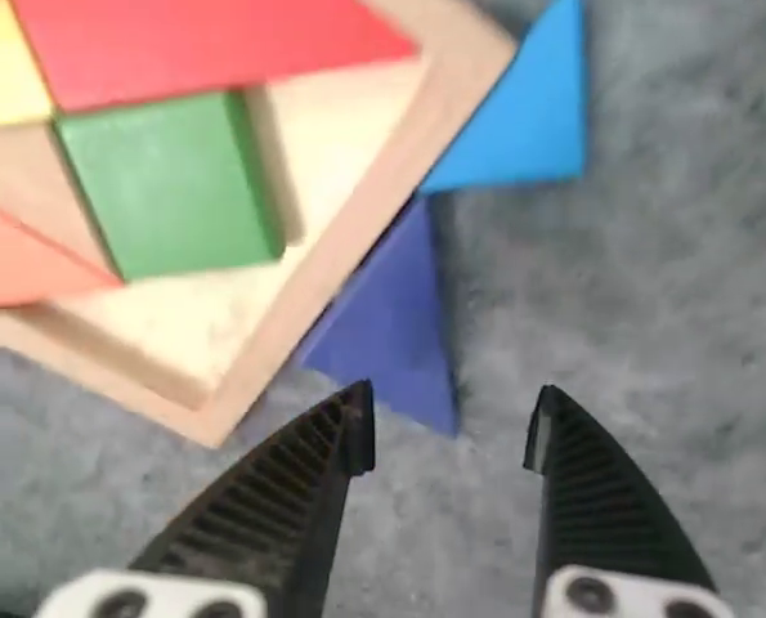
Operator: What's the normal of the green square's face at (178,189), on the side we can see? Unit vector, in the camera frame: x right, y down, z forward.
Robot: [-0.07, 0.49, -0.87]
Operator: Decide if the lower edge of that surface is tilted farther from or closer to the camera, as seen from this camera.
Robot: Farther from the camera.
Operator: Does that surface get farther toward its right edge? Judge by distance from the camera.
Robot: No.
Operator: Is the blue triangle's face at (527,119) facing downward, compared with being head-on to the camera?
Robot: Yes.
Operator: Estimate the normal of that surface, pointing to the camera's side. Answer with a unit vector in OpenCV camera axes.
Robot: [-0.12, 0.48, -0.87]
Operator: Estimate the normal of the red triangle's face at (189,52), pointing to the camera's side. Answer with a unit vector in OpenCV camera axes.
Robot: [-0.07, 0.46, -0.88]
